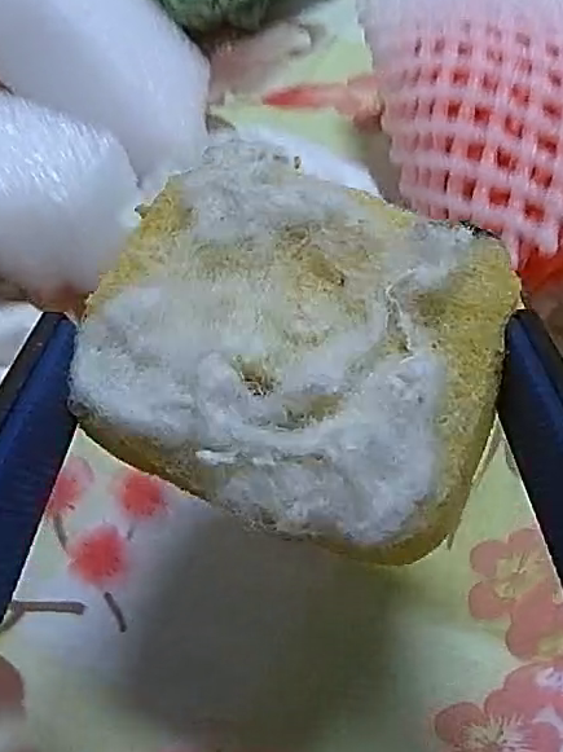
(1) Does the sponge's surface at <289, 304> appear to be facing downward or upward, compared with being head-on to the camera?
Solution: up
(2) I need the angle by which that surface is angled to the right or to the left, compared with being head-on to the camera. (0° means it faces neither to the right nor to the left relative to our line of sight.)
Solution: 7 degrees left
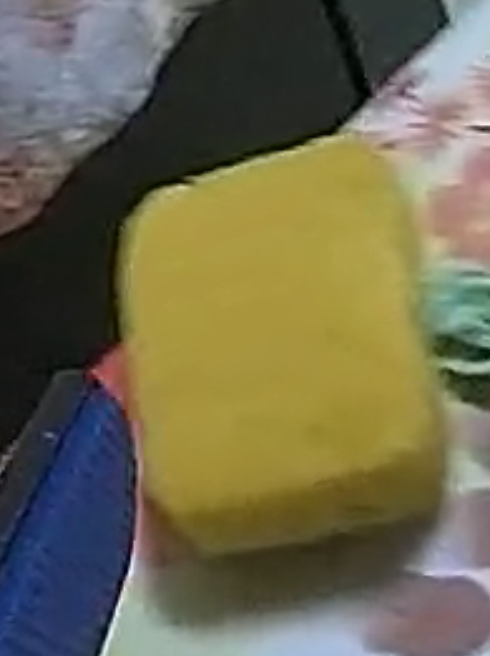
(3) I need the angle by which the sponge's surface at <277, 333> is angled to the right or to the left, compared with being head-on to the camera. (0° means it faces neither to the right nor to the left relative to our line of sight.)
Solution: 23 degrees left
